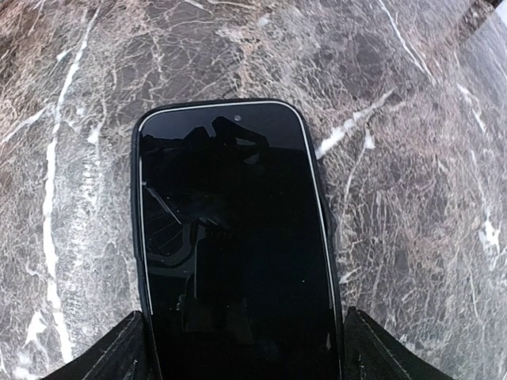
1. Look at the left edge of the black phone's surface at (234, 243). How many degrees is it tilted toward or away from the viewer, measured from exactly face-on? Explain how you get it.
Normal (right, down, forward): (0.09, -0.26, -0.96)
Result: Toward by 1°.
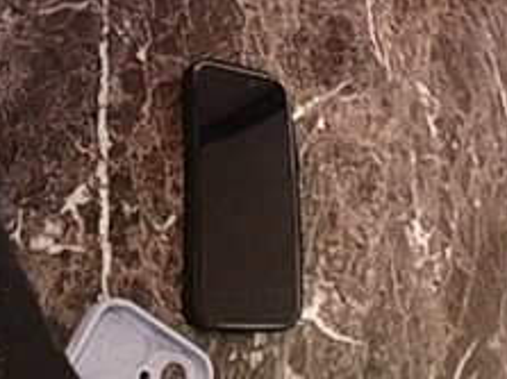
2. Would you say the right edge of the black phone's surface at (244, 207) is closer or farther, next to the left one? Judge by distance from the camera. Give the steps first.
Normal (right, down, forward): (0.62, -0.26, -0.74)
Result: Farther.
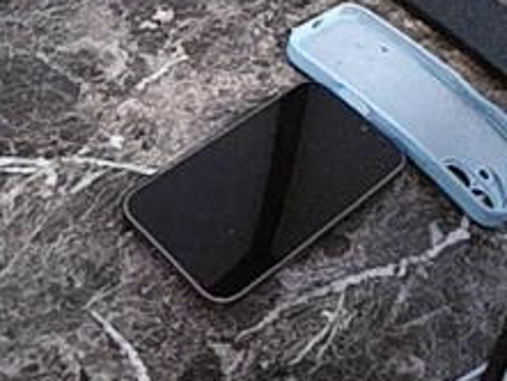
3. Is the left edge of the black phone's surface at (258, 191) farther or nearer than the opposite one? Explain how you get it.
Normal (right, down, forward): (0.24, -0.63, -0.74)
Result: Nearer.
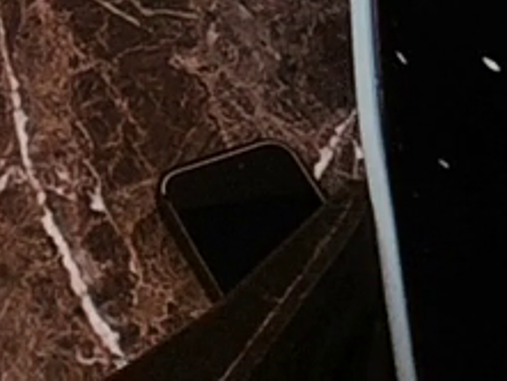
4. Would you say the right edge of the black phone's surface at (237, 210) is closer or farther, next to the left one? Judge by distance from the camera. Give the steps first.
Normal (right, down, forward): (0.21, -0.47, -0.86)
Result: Farther.
